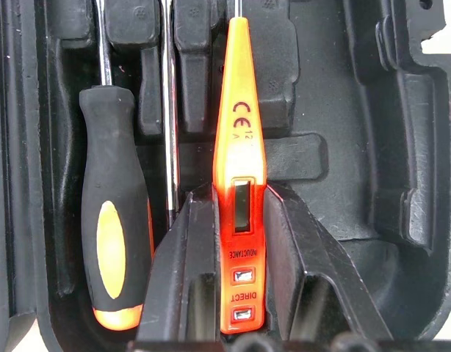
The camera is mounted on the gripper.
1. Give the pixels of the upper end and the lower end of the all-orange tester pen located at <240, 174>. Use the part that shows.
<235, 13> and <245, 334>
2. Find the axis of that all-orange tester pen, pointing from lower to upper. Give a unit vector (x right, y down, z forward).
[-0.04, -1.00, -0.08]
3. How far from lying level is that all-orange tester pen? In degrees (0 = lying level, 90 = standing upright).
5°.
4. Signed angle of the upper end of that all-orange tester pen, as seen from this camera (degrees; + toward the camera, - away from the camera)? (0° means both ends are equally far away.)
6
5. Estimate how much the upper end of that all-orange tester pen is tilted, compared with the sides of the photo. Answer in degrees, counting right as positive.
-2
